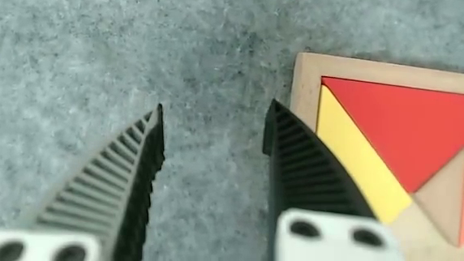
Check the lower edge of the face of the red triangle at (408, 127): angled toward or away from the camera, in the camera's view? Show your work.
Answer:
Normal (right, down, forward): x=0.14, y=0.16, z=-0.98
Result: Away.
